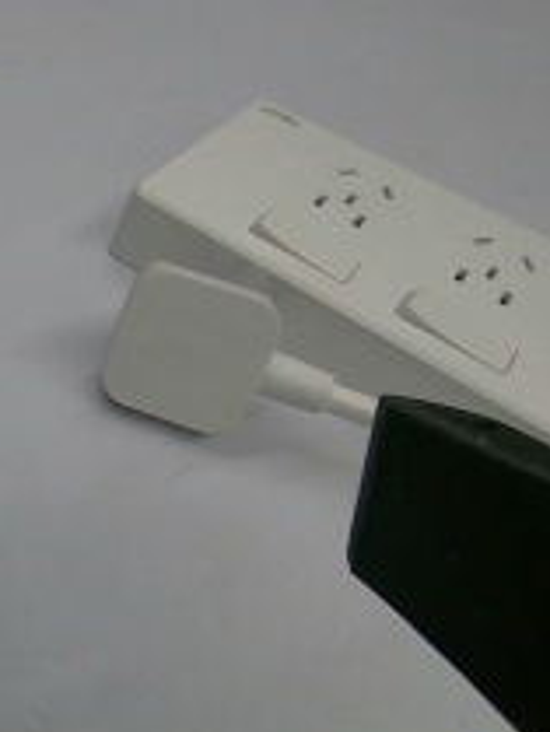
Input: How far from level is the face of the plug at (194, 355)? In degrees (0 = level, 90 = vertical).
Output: 64 degrees
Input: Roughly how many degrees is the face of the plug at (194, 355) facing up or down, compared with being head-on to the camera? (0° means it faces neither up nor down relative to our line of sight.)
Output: 18 degrees down
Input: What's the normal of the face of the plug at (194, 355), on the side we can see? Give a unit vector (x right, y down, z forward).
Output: x=0.13, y=0.31, z=-0.94
